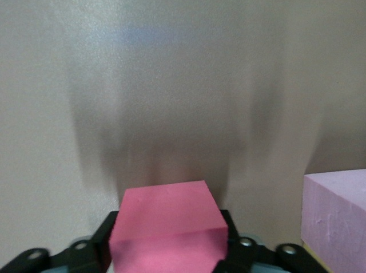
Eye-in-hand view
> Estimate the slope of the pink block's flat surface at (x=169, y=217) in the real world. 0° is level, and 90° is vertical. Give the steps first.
Normal (right, down, forward): (-0.05, -0.97, -0.22)
Up: (0.11, 0.19, -0.97)
Result: 89 degrees
